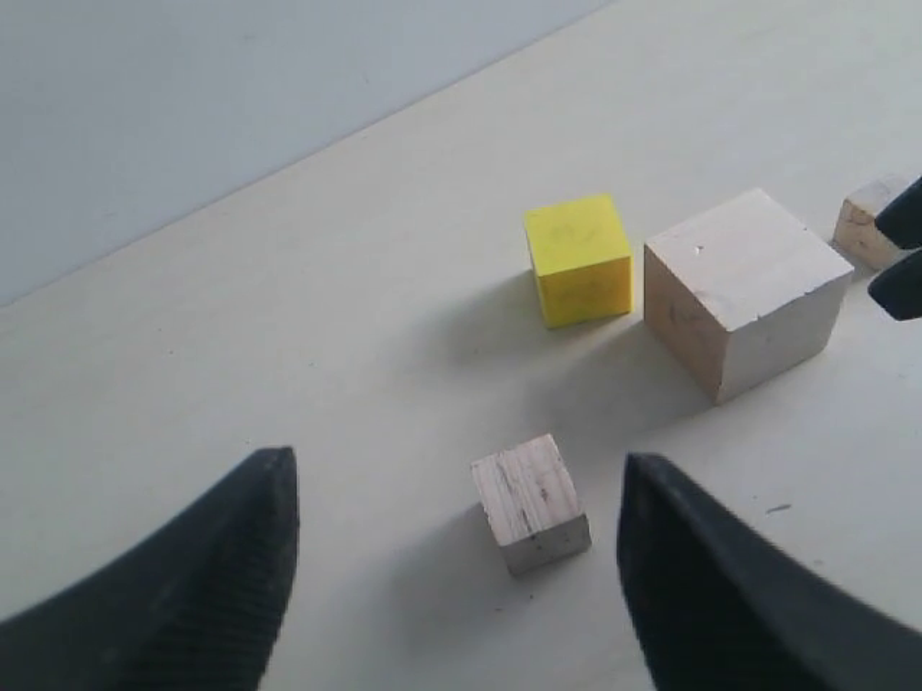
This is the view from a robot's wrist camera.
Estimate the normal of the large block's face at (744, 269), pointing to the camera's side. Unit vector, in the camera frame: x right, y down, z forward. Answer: (-0.19, -0.56, -0.80)
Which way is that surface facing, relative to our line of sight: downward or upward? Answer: Upward
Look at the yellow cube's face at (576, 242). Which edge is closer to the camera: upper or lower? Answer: The lower edge
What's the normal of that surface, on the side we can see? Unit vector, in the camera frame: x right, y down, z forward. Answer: (-0.22, -0.55, -0.81)
